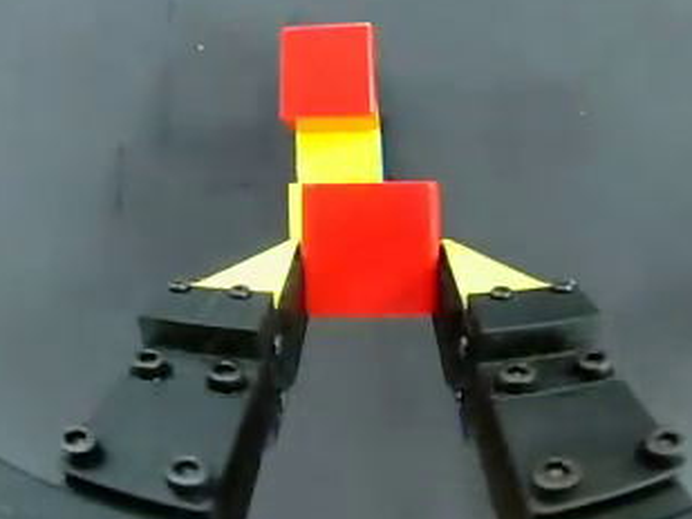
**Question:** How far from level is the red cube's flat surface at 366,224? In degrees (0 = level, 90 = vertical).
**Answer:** 19°

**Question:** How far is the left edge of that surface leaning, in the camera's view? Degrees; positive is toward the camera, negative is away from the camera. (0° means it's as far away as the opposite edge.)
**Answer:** -1

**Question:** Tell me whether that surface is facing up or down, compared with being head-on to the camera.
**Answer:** up

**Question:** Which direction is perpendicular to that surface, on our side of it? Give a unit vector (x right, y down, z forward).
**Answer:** (-0.05, -0.22, -0.97)

